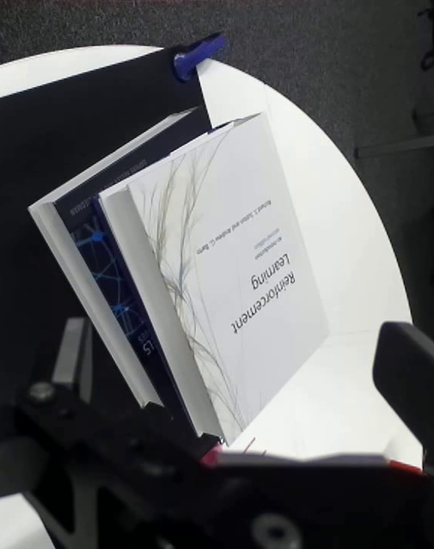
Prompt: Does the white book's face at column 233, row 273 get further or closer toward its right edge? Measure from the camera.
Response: further

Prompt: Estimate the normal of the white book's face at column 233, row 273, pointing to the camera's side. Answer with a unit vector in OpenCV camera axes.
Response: [0.75, -0.01, -0.66]

